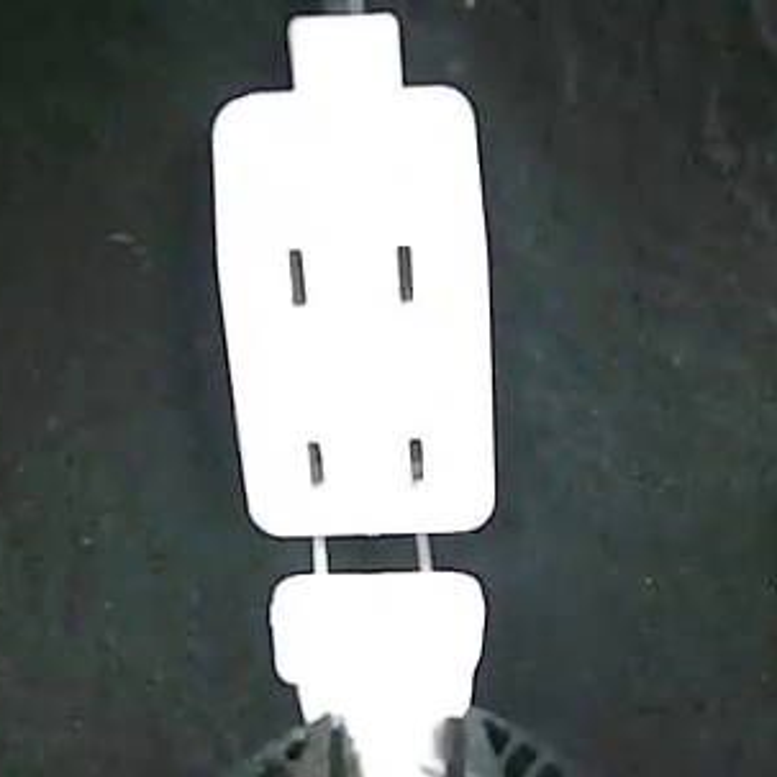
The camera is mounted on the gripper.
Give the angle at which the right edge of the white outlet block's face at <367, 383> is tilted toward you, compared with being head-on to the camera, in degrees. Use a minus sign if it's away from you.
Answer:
6
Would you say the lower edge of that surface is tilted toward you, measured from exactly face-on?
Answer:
no
